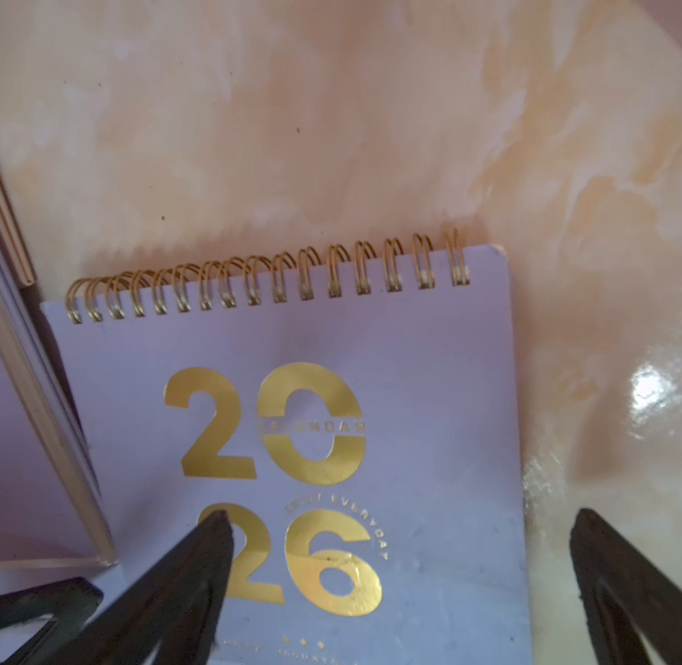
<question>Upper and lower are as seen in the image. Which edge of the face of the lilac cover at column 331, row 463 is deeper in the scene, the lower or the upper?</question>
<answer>The lower edge</answer>
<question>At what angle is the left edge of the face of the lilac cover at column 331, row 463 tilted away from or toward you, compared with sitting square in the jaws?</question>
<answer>Away from me by 13°</answer>
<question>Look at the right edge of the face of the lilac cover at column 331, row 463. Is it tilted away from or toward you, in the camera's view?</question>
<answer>Toward me</answer>
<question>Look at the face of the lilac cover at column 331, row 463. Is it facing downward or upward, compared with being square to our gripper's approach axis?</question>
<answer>Upward</answer>
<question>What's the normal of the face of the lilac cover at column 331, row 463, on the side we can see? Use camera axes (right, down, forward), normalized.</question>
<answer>(-0.38, 0.26, -0.89)</answer>
